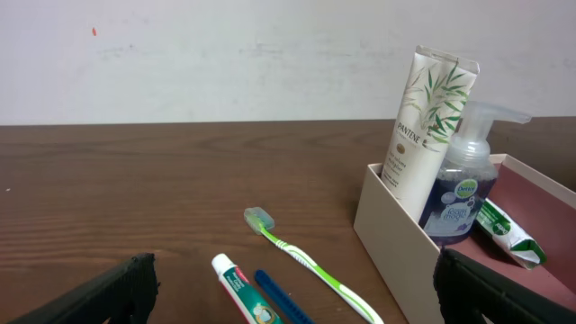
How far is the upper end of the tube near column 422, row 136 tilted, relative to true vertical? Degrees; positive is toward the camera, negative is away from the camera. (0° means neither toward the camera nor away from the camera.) -9
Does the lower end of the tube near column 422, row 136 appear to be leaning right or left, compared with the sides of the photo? Left
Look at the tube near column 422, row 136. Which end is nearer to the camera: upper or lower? The upper end
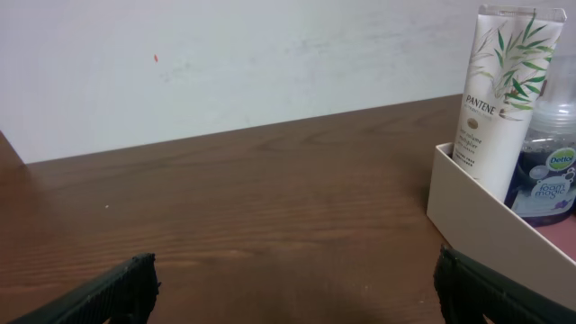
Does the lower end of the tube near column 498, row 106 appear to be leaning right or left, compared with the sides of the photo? Left
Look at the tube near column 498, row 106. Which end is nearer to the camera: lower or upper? The upper end
